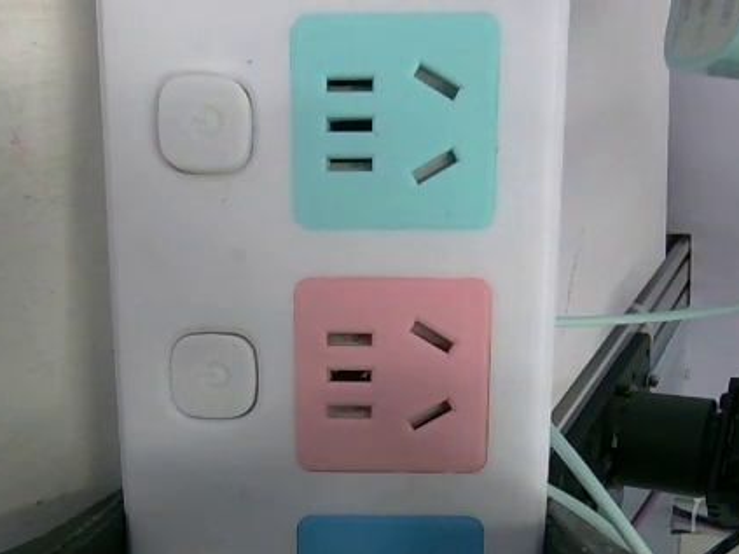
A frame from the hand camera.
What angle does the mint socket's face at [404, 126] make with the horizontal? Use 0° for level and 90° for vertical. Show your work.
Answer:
Normal (right, down, forward): x=-0.03, y=-0.05, z=-1.00
Up: x=0.82, y=0.00, z=-0.57
Result: 57°
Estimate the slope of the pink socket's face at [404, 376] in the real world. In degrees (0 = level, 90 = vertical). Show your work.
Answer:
Normal (right, down, forward): x=-0.03, y=-0.05, z=-1.00
Up: x=0.82, y=0.00, z=-0.57
Result: 57°
